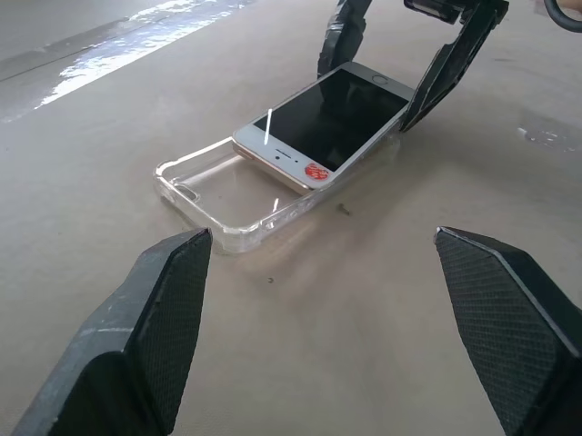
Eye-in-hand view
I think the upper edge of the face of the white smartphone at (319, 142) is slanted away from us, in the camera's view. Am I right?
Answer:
yep
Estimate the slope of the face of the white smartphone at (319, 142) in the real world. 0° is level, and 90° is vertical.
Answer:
4°
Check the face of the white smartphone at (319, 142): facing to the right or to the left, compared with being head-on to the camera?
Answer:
right
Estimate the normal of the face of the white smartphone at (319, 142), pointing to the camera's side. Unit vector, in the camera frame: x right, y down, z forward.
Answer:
[0.10, -0.63, -0.77]
